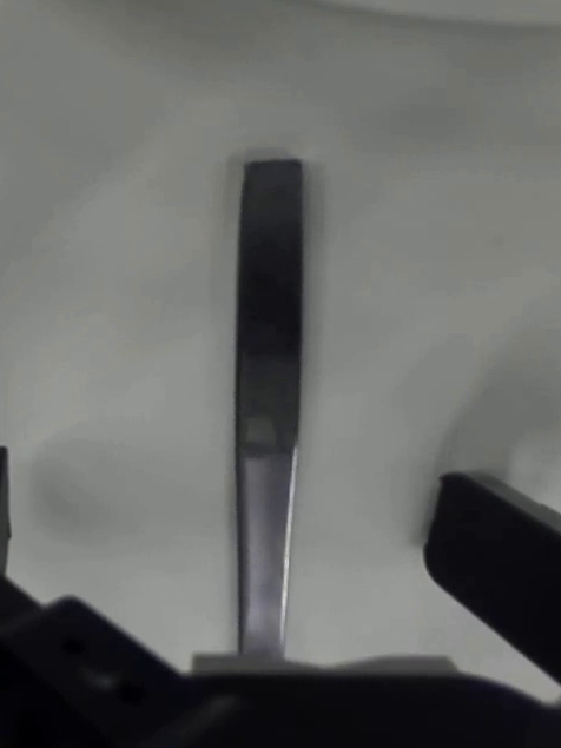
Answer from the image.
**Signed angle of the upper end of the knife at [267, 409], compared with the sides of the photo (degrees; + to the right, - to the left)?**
2

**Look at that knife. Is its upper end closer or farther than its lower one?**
Closer

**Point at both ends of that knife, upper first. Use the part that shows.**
[274, 159] and [259, 664]

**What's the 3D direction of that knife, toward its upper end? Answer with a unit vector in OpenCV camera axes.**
[0.03, -0.94, -0.34]

